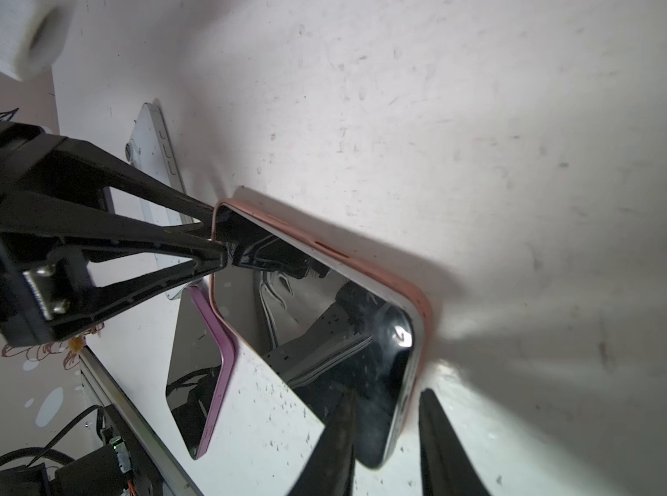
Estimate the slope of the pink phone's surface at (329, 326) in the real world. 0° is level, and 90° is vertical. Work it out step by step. Normal (right, down, forward): x=-0.73, y=0.14, z=-0.67
Up: x=-0.69, y=0.14, z=-0.71
Result: 3°
